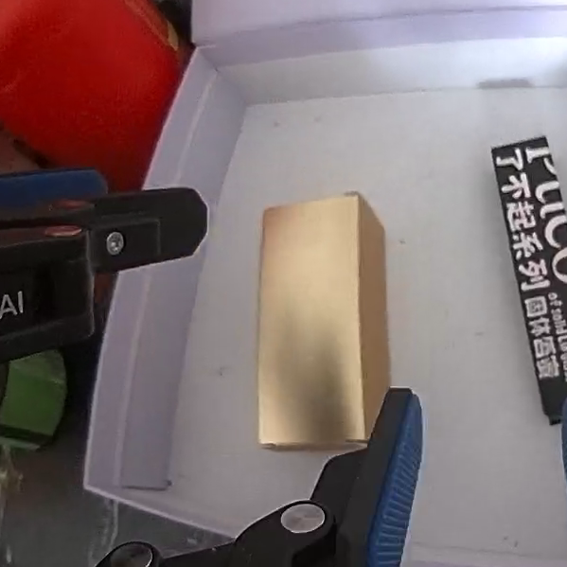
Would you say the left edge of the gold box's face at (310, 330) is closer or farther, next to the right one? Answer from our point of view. farther
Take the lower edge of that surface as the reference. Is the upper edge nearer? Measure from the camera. no
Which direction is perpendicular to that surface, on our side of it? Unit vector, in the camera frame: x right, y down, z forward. [-0.43, -0.31, -0.85]
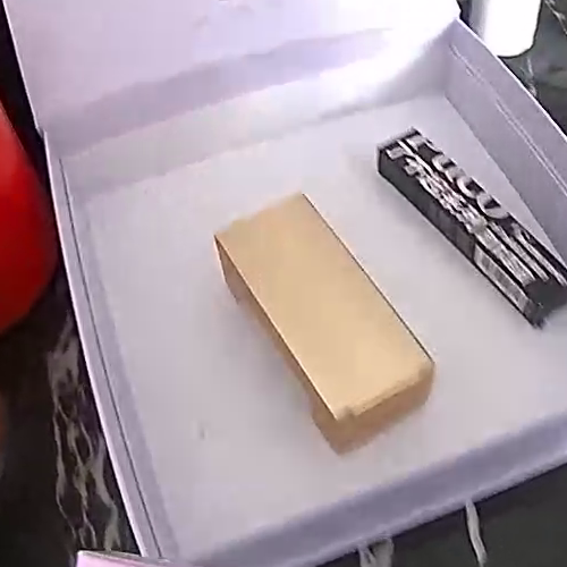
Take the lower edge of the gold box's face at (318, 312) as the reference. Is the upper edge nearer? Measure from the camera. no
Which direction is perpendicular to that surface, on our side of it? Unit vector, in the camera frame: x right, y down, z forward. [-0.06, -0.57, -0.82]
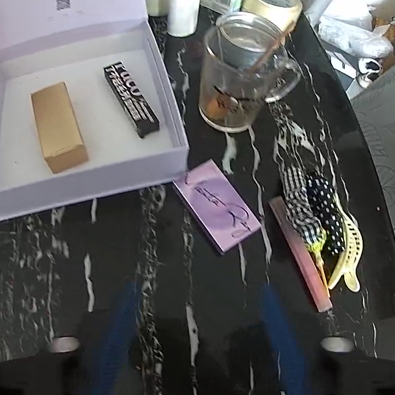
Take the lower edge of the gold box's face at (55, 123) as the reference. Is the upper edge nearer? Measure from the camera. no
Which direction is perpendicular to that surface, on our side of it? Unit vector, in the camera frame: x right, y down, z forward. [0.14, -0.40, -0.90]
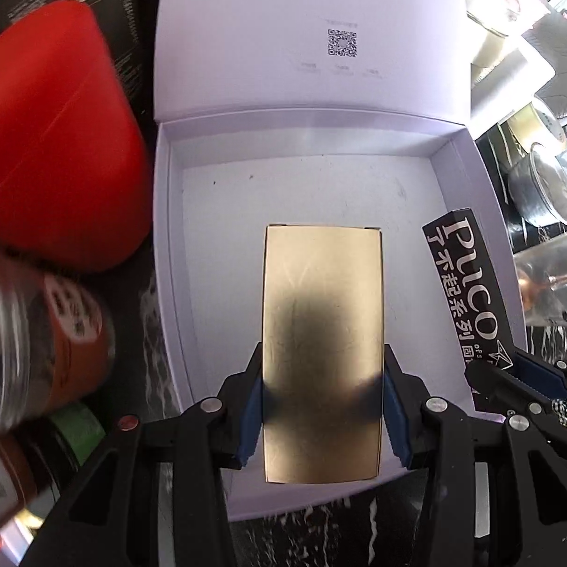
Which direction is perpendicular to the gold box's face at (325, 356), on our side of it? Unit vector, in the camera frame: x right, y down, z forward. [-0.02, -0.11, -0.99]
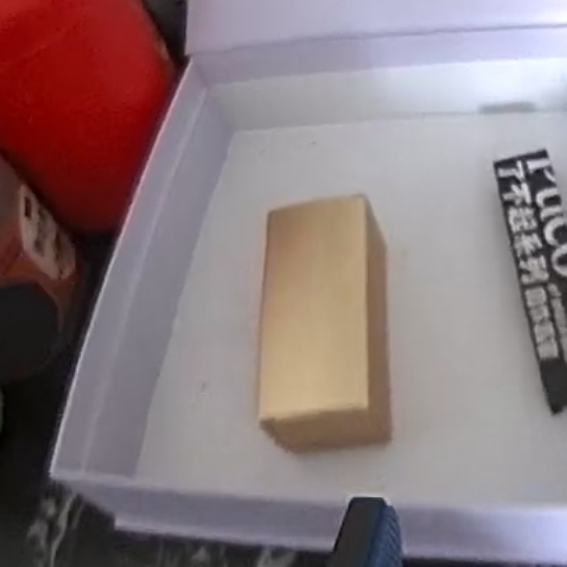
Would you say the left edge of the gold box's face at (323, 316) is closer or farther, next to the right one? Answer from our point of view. farther
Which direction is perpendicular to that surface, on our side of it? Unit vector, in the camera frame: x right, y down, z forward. [-0.31, -0.52, -0.79]
